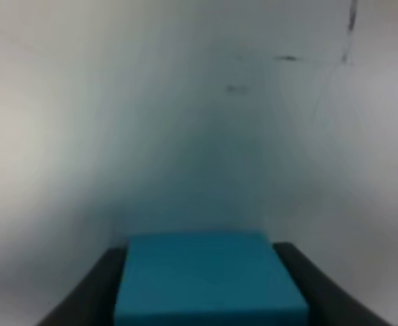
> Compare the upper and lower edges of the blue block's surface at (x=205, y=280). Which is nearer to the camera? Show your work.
Normal (right, down, forward): x=0.03, y=-0.92, z=-0.38
Result: the lower edge
